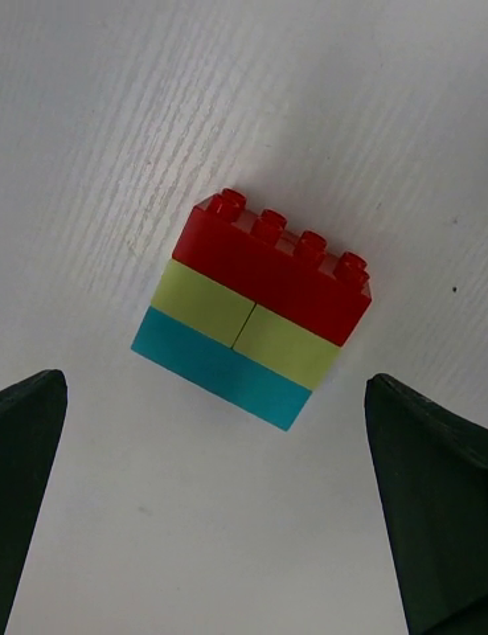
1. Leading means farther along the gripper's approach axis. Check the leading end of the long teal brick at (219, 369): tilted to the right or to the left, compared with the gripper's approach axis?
left
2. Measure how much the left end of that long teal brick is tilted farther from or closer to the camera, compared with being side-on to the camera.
closer by 2°
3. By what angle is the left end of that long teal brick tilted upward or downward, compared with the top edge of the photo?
up by 29°
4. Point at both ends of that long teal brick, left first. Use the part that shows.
(139, 325) and (300, 414)
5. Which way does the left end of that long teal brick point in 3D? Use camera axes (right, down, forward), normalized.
(-0.87, -0.49, -0.03)
